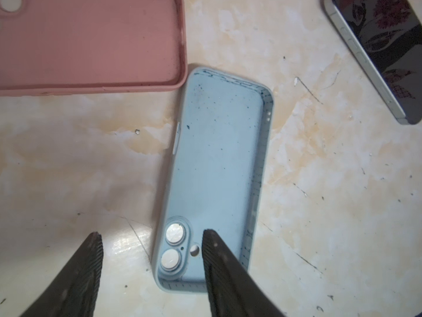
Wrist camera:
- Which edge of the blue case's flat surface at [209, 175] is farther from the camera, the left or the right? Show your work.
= Normal (right, down, forward): x=0.45, y=0.08, z=-0.89
Result: The right edge
